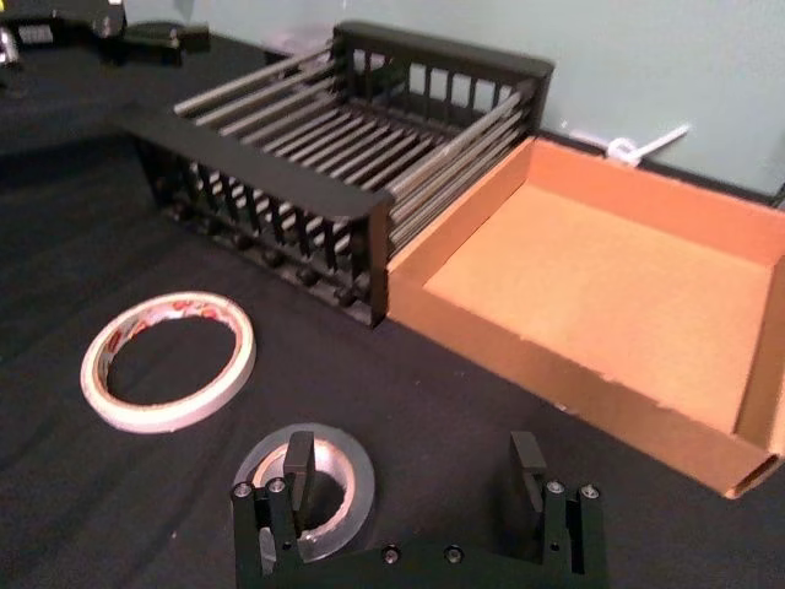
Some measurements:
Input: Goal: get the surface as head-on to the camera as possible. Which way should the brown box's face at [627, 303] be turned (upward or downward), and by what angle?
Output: turn it down by 48°
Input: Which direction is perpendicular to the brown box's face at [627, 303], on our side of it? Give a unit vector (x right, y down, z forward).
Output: [-0.01, -0.72, -0.69]
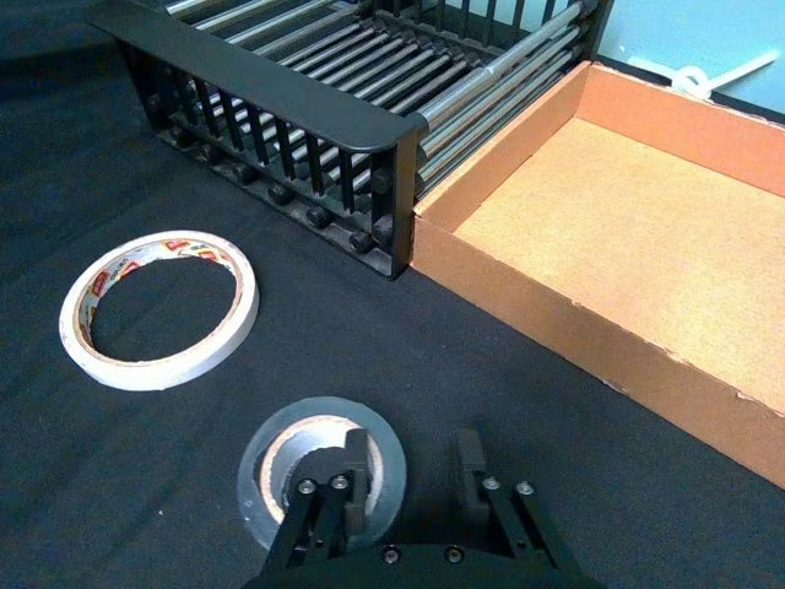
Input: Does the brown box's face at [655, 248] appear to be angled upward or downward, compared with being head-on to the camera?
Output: up
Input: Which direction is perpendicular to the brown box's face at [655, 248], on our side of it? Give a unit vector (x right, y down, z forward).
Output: [0.00, -0.63, -0.78]
